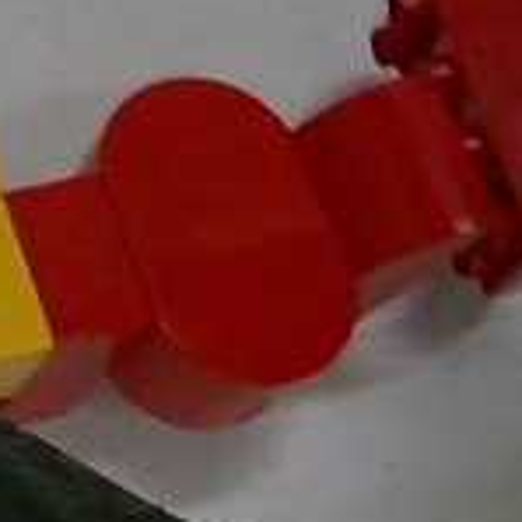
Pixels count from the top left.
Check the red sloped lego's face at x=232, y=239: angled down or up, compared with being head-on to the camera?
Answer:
up
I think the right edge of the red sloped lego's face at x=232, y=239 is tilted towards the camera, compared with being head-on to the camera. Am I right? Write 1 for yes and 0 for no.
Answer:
0
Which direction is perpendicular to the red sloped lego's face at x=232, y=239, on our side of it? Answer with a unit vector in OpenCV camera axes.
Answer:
(0.34, -0.36, -0.87)
